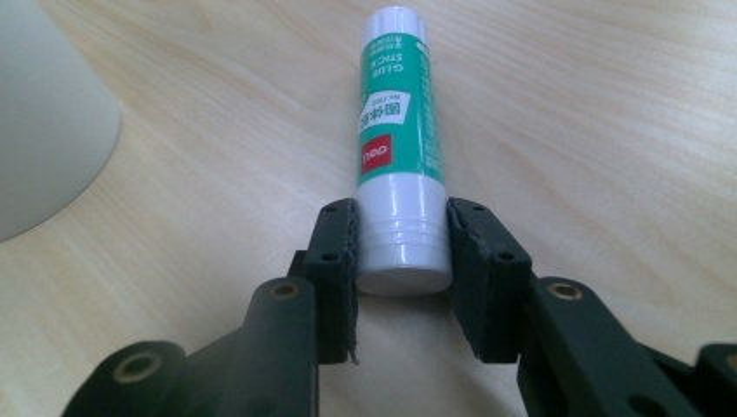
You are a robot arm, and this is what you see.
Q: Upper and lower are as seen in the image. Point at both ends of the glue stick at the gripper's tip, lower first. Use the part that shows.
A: 407,294 and 392,7
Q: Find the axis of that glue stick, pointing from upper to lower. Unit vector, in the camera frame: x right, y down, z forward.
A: (0.01, 0.91, -0.42)
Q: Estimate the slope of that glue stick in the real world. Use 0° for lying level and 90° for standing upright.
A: 4 degrees
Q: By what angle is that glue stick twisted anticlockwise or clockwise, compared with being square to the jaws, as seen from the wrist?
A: 1 degree anticlockwise
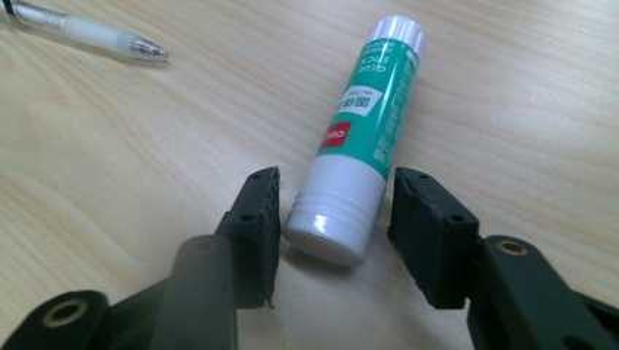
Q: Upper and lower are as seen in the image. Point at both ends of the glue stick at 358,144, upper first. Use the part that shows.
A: 400,16 and 319,258
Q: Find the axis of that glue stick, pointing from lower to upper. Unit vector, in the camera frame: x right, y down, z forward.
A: (0.33, -0.83, 0.44)
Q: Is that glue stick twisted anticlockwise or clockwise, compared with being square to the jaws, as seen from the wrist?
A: Clockwise
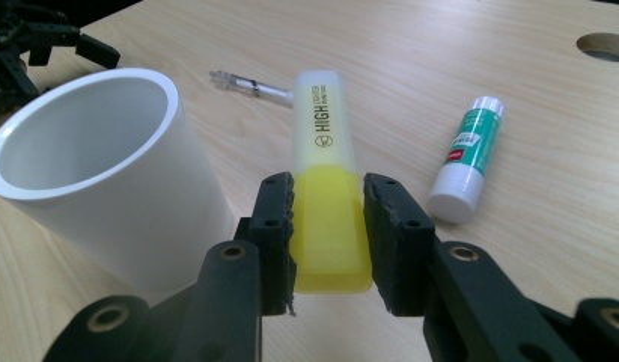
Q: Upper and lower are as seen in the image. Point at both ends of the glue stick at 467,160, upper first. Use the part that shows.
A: 489,96 and 447,220
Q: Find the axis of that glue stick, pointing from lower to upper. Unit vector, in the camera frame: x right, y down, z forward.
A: (0.47, -0.72, 0.50)
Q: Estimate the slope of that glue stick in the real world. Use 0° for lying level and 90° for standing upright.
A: 1 degree
